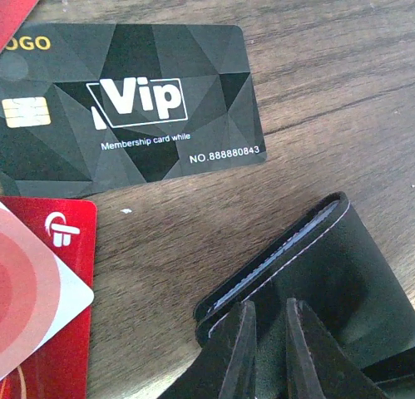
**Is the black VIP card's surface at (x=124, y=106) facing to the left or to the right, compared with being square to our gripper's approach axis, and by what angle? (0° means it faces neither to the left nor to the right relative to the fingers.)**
Right by 27 degrees.

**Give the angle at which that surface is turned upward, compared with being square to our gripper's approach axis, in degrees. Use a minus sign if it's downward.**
26

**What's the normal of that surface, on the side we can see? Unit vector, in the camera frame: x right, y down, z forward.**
(0.23, -0.03, -0.97)

